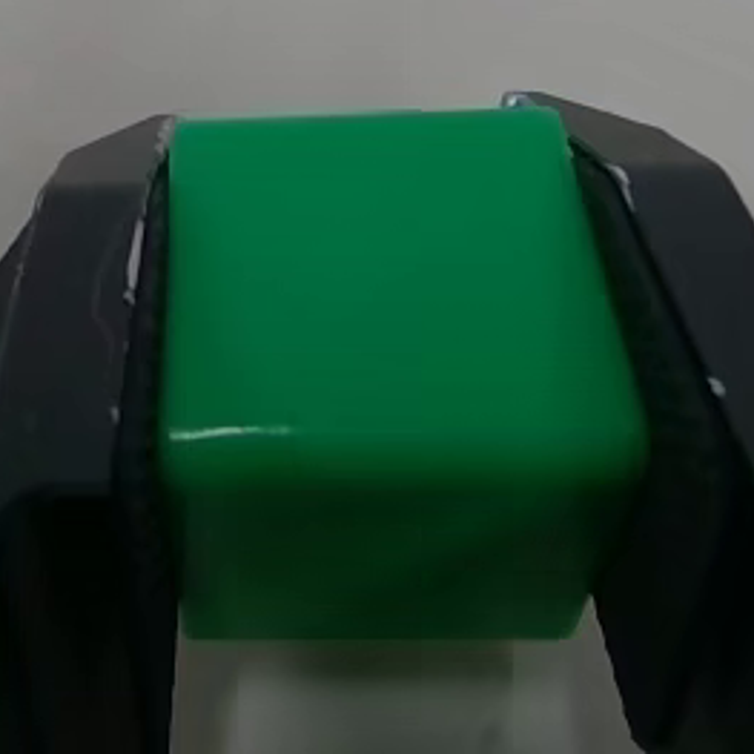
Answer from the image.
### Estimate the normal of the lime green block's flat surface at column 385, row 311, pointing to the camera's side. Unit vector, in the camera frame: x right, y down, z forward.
[0.04, -0.53, -0.85]

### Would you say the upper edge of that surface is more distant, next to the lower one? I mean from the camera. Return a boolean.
True

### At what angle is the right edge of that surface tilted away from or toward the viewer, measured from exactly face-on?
Away from the viewer by 3 degrees

